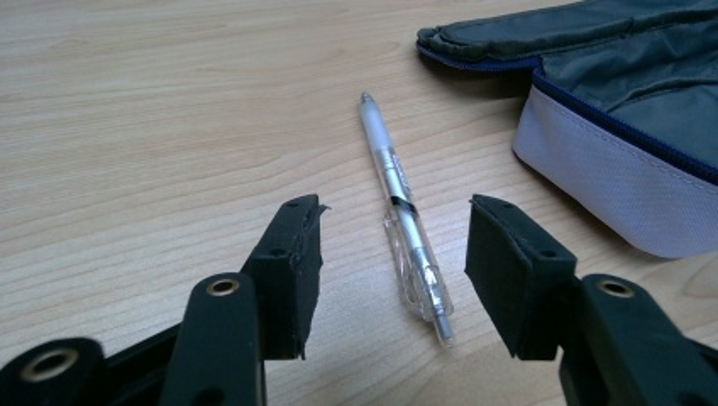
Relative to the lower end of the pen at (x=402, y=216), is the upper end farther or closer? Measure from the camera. Farther.
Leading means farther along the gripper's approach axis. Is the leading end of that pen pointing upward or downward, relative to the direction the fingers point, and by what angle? 33° upward.
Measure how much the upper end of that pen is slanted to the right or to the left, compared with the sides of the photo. 17° to the left.
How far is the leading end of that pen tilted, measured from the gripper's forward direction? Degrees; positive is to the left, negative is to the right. 12
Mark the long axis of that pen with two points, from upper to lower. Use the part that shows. (x=365, y=92) and (x=441, y=348)
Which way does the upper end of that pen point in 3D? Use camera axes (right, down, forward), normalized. x=-0.17, y=-0.78, z=0.61
